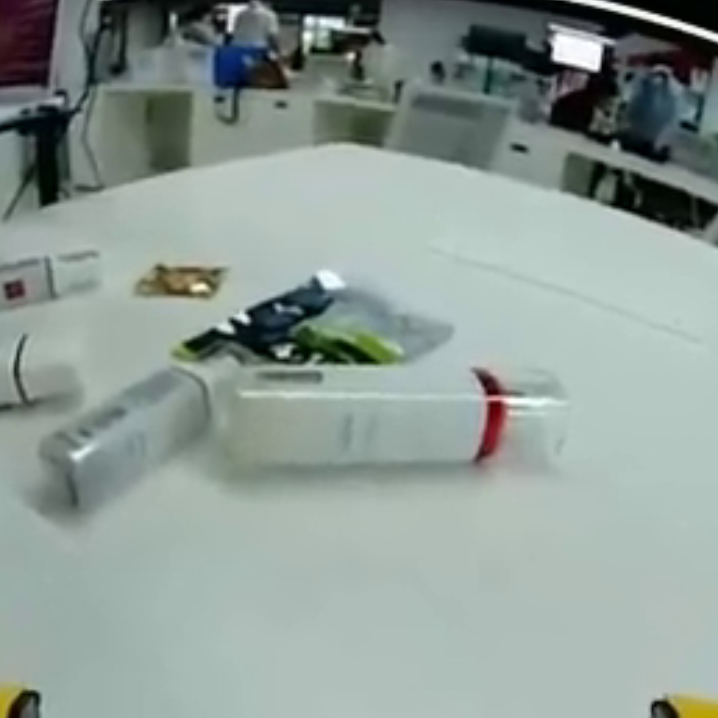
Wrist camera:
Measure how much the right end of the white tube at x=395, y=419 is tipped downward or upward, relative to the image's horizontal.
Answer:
0°
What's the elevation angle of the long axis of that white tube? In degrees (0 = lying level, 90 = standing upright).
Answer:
1°
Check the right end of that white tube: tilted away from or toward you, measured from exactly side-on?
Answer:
away
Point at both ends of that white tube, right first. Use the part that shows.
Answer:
x=566, y=419 and x=223, y=420
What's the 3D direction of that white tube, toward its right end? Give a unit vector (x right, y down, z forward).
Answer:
x=0.97, y=0.02, z=0.25
